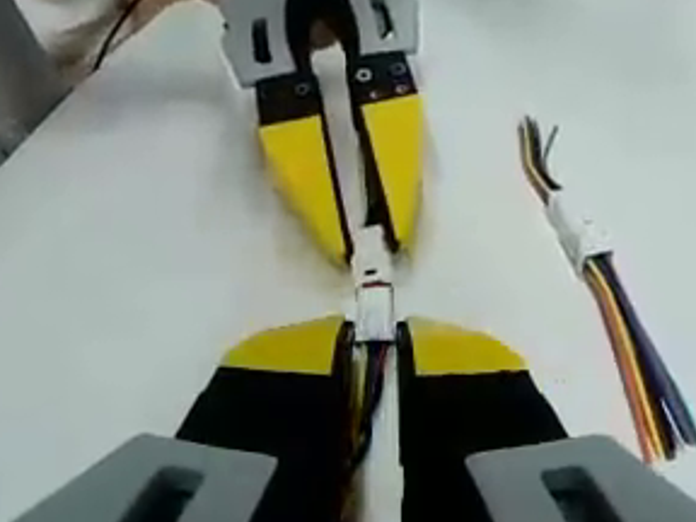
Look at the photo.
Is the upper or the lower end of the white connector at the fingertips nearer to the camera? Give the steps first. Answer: Ends: upper column 368, row 226; lower column 376, row 342
Axis, lower to upper (right, down, forward): x=-0.01, y=-0.67, z=0.74
Result: The lower end.
